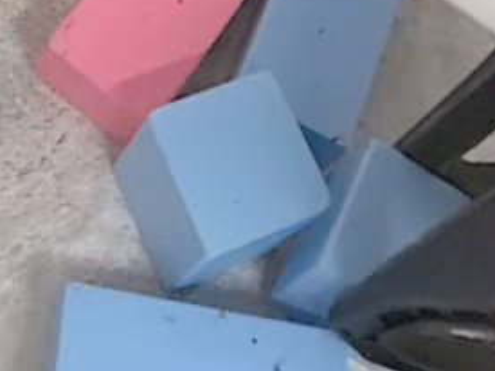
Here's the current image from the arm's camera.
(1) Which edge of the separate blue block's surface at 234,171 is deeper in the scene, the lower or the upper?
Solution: upper
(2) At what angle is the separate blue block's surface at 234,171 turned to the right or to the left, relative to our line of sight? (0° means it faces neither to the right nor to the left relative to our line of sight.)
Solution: right by 20°
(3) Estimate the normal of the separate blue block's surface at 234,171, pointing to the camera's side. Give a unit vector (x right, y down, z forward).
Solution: (0.34, -0.30, -0.89)
